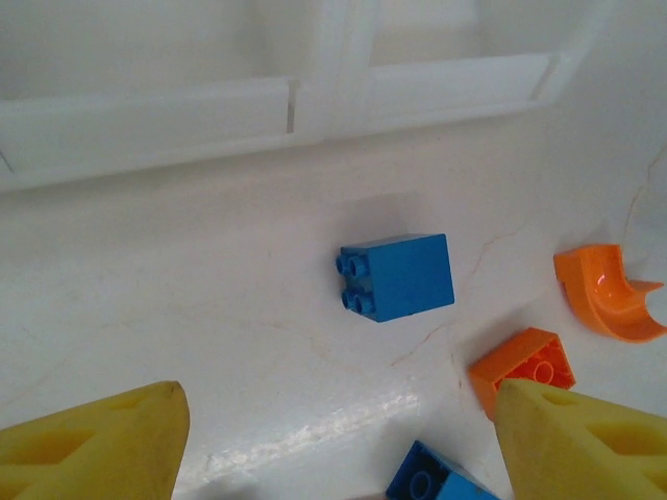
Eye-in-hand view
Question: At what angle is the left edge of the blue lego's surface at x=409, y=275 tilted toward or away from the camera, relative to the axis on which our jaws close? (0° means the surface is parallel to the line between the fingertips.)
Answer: Toward the camera by 20 deg.

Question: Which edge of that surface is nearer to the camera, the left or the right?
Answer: The left edge.

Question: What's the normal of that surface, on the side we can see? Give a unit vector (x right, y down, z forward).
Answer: [0.33, 0.01, -0.94]

